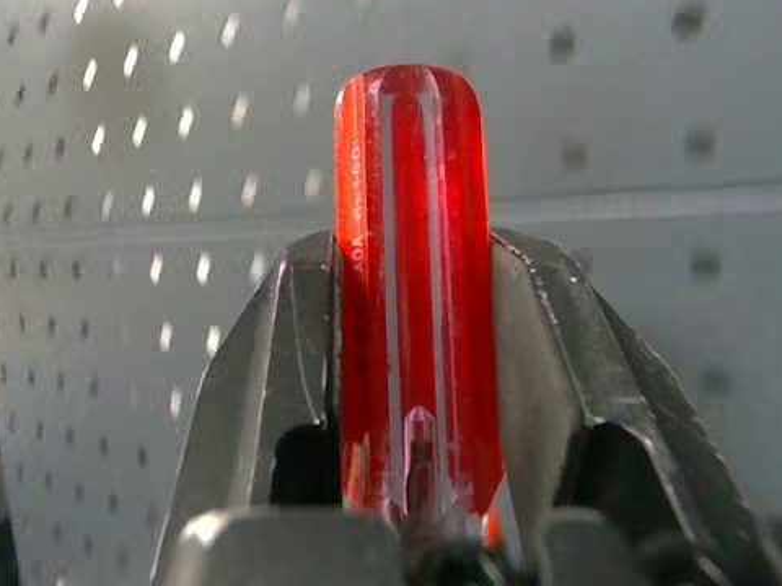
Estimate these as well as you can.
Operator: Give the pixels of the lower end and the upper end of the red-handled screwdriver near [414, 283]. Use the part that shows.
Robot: [423, 519] and [405, 66]
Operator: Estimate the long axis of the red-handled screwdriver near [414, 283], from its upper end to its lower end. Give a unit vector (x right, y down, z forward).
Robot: [0.03, 1.00, -0.08]
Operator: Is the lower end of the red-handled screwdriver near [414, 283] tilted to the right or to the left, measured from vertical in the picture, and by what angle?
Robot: right by 2 degrees
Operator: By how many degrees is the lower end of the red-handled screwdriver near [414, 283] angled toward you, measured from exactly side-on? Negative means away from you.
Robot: 6
